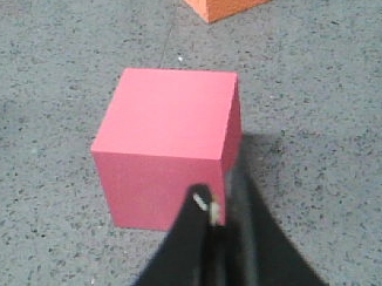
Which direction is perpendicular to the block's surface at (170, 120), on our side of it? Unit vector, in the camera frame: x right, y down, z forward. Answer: (-0.10, -0.68, -0.73)
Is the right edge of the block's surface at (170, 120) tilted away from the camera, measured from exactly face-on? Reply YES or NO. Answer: NO
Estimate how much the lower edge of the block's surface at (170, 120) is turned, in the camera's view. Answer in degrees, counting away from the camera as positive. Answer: -45
